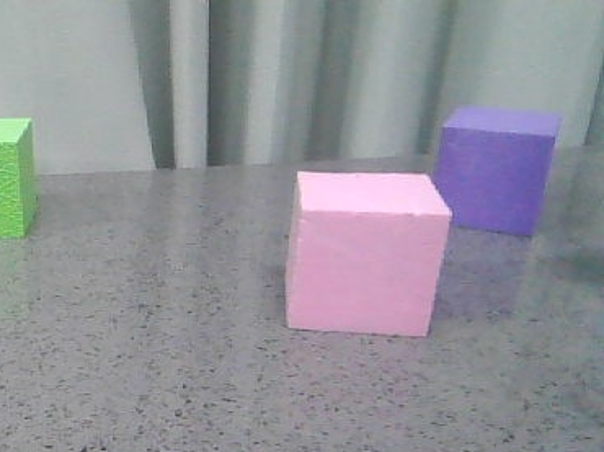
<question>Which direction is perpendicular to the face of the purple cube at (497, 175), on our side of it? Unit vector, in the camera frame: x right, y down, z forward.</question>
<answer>[-0.31, 0.30, -0.90]</answer>
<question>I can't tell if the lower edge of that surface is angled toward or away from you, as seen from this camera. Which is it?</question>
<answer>Away from me</answer>
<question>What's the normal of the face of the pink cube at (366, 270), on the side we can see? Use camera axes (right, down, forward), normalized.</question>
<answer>[0.02, 0.33, -0.94]</answer>
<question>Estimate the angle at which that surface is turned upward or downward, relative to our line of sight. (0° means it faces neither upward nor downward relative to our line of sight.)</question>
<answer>Downward by 23 deg</answer>
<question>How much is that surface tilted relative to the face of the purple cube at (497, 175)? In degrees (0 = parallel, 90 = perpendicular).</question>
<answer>19 deg</answer>
